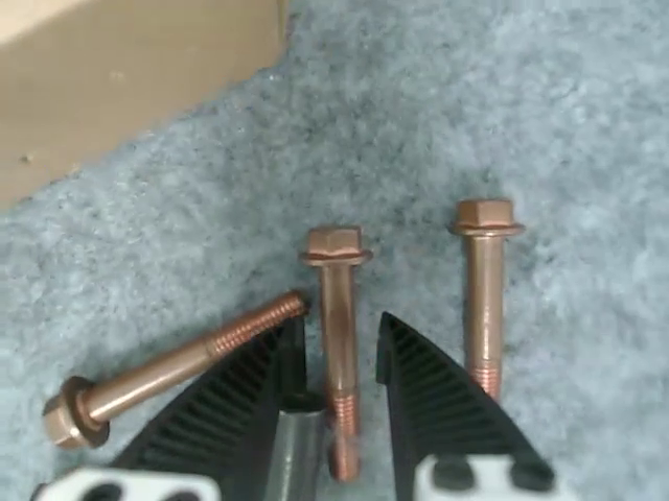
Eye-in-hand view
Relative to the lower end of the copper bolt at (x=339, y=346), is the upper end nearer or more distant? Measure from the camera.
nearer
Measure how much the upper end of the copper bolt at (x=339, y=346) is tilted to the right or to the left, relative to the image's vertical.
to the left by 4 degrees
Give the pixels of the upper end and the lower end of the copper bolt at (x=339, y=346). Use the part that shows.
(x=331, y=226) and (x=349, y=481)
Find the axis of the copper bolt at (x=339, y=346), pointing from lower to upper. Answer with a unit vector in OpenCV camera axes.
[-0.07, -0.99, -0.15]
